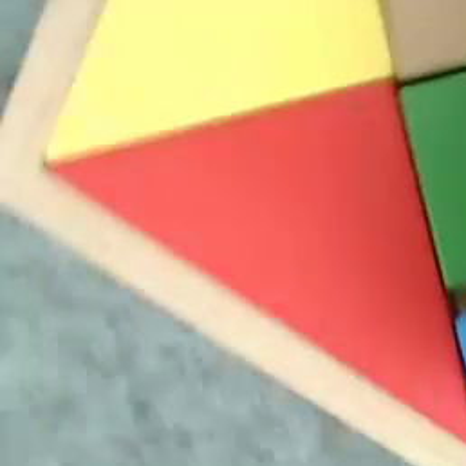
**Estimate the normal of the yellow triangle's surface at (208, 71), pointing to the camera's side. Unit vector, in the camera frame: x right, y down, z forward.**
(-0.47, 0.04, -0.88)

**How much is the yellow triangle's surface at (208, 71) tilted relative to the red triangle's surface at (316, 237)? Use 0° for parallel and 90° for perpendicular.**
1°.

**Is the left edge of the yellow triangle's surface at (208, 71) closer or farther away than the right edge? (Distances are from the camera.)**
Farther away.

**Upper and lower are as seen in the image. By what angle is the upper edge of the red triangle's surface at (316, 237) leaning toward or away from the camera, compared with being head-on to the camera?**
3° toward.

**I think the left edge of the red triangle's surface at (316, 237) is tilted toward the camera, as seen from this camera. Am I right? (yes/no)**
No.

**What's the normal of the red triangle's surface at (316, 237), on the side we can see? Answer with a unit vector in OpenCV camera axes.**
(-0.46, 0.06, -0.89)

